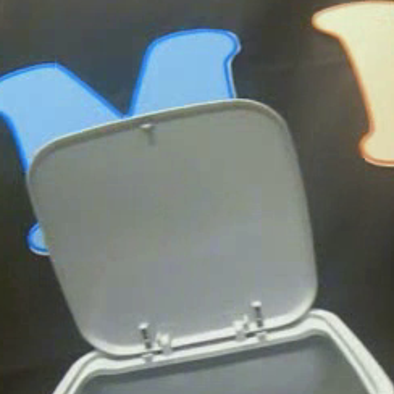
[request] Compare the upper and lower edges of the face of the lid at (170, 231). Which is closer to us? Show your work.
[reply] Normal (right, down, forward): (0.01, 0.17, -0.99)
Result: Upper.
